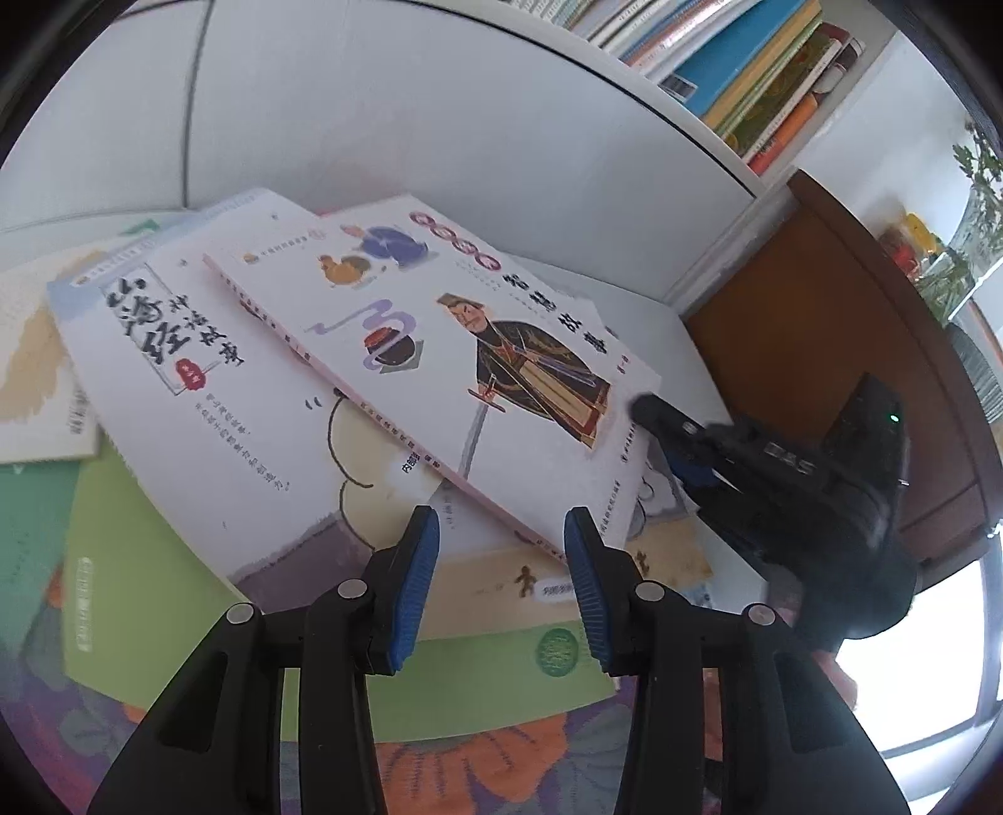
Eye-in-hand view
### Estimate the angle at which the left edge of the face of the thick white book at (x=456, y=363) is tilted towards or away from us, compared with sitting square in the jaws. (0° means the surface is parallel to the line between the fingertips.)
25 degrees towards

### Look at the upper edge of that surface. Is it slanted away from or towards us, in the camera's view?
Away

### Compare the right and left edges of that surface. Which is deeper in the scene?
Right

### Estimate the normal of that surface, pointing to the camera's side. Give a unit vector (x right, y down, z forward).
(0.44, -0.57, -0.69)

